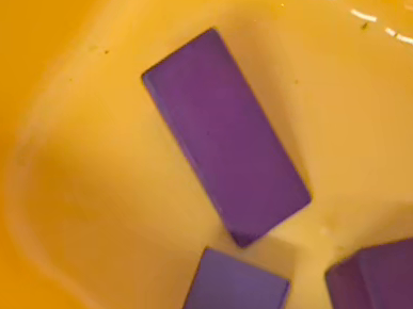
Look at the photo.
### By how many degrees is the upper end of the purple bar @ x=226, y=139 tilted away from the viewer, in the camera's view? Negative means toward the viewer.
3

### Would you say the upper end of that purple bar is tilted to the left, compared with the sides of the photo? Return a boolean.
true

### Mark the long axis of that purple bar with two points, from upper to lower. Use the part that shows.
x=176, y=50 and x=275, y=227

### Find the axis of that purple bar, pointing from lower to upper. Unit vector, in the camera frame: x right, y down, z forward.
x=-0.51, y=-0.86, z=0.04

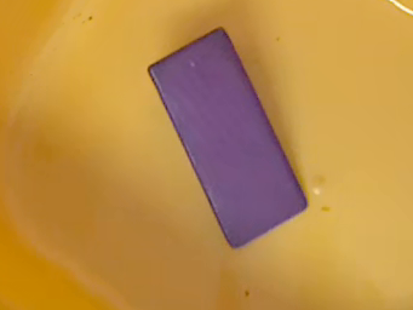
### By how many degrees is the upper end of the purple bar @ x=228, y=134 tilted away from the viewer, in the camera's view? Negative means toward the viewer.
-4

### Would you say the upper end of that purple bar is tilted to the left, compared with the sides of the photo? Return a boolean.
true

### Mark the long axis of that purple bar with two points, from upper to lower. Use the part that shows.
x=188, y=44 and x=270, y=230

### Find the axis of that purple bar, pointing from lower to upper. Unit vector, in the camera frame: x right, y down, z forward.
x=-0.43, y=-0.90, z=-0.08

